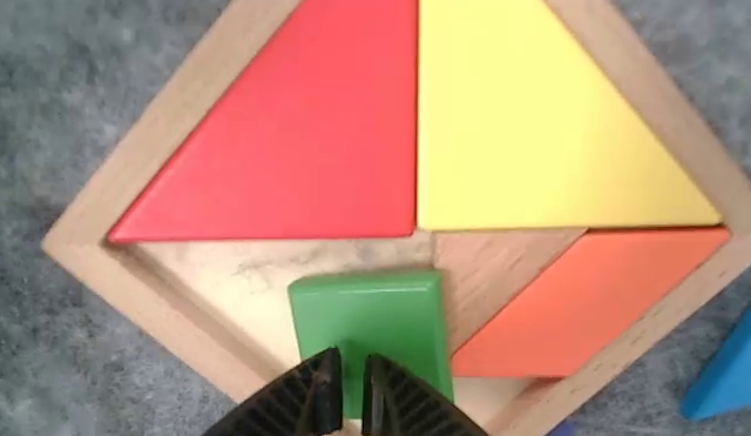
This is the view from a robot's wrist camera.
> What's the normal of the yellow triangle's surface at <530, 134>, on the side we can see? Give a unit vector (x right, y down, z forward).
(0.02, 0.19, -0.98)
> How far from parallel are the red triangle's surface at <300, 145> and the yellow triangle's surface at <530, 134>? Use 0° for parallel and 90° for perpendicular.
1°
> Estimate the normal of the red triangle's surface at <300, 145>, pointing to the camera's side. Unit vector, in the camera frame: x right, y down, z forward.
(0.01, 0.18, -0.98)
